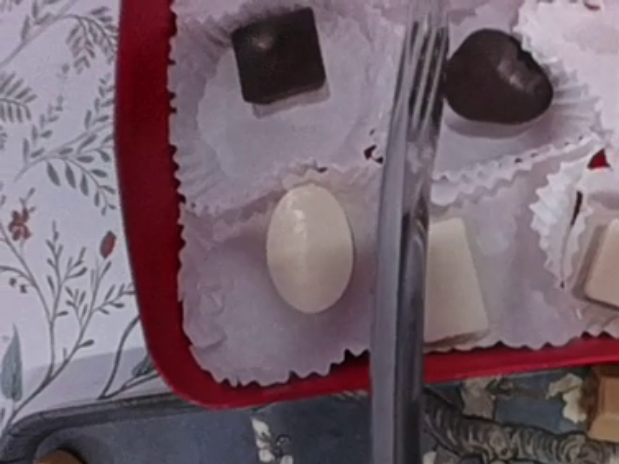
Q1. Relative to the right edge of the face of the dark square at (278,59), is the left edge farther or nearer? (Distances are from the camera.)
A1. Farther.

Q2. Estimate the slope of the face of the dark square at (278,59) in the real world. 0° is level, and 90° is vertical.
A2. 7 degrees.

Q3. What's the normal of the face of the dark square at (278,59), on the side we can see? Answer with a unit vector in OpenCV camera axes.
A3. (-0.10, -0.02, -1.00)

